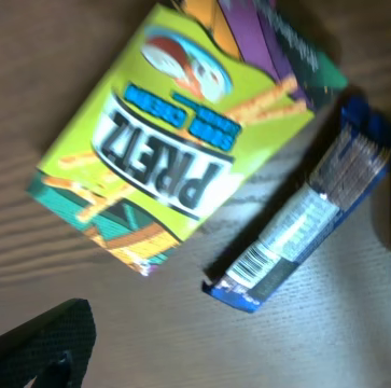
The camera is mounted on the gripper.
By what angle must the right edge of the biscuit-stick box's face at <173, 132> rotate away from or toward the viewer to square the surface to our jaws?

Turn it away from the viewer by 1°.

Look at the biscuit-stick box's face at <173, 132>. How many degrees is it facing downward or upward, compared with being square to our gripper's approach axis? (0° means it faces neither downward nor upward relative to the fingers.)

0°.

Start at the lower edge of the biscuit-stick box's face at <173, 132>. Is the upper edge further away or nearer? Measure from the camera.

Nearer.

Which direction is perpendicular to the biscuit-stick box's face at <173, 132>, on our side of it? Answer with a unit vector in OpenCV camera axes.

(-0.15, 0.44, -0.88)

